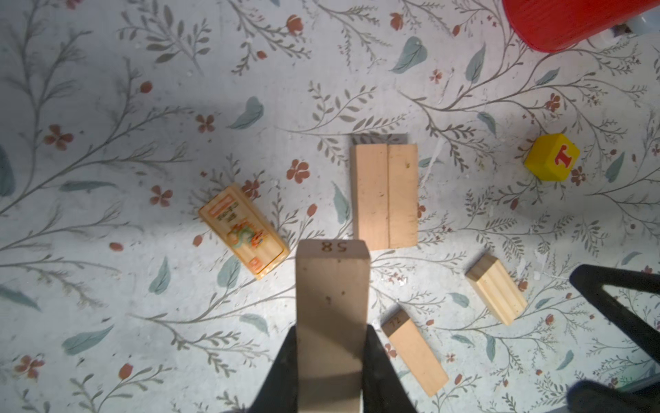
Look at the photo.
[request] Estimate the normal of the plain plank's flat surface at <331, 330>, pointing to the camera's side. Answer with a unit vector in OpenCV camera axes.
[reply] [0.02, 0.25, -0.97]
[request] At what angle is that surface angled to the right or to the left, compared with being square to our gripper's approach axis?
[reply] 0°.
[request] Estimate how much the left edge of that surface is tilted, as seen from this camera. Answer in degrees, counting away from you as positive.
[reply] -2
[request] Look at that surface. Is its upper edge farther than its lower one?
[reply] No.
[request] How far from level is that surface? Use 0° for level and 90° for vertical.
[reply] 13°.
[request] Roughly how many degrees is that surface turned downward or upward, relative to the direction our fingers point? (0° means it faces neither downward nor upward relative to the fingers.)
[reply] 12° up.
